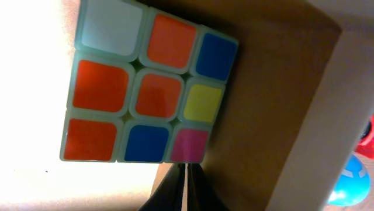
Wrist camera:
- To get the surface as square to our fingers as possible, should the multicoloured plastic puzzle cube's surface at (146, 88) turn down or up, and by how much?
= turn it 6 degrees down
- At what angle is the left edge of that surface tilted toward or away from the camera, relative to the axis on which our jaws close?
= 22 degrees toward
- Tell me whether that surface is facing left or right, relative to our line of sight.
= right
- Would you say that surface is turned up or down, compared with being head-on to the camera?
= down
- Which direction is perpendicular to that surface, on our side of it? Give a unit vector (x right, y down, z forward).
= [0.38, 0.30, -0.88]
